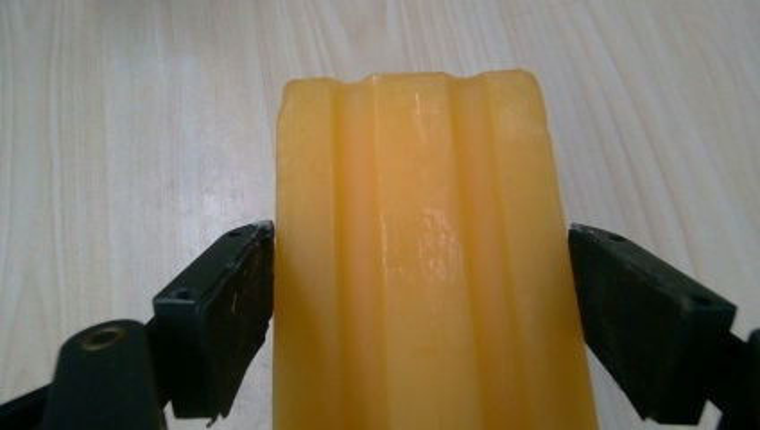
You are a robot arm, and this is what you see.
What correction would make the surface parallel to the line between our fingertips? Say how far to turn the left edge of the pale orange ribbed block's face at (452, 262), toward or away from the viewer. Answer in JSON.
{"turn": "none", "degrees": 0}
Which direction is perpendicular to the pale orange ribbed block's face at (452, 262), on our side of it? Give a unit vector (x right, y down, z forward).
x=0.01, y=-0.23, z=-0.97
